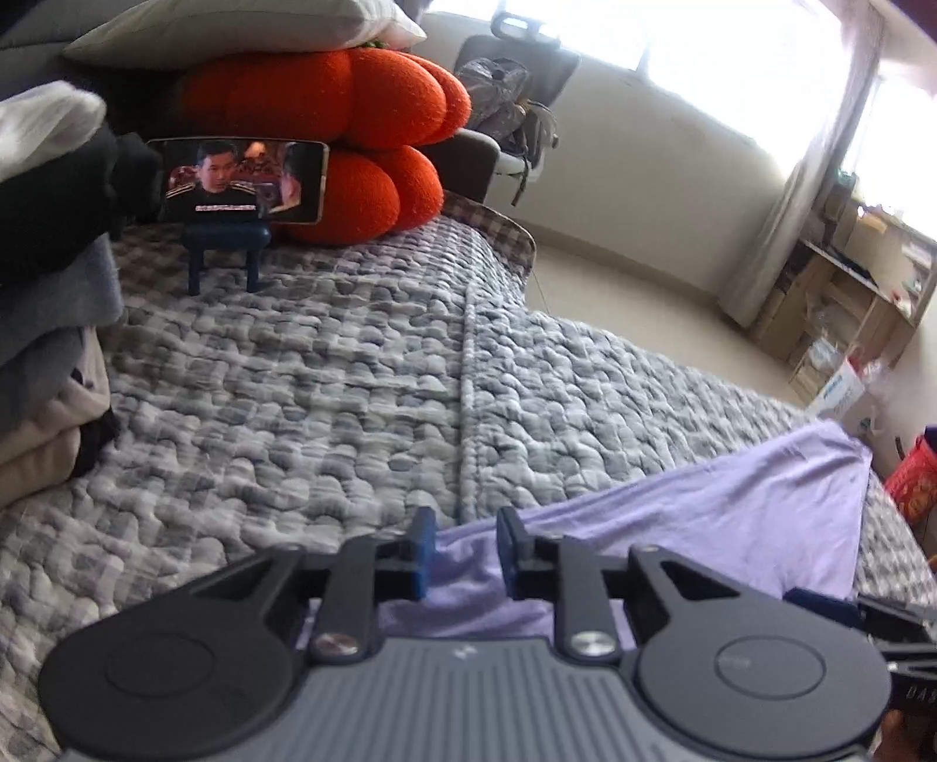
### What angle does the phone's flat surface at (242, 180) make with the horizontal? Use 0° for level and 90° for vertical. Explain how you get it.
Normal (right, down, forward): [0.51, 0.18, -0.84]
Up: [0.23, -0.78, -0.58]
Result: 62°

